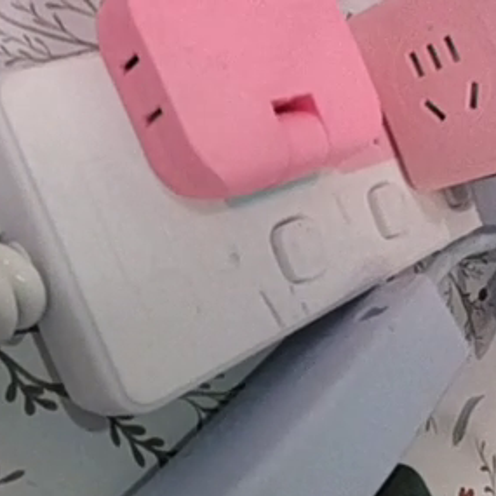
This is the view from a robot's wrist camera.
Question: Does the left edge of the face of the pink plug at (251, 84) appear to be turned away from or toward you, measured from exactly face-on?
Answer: Toward

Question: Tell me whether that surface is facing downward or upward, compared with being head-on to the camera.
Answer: Up

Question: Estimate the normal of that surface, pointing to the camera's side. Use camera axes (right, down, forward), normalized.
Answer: x=0.62, y=-0.14, z=-0.77

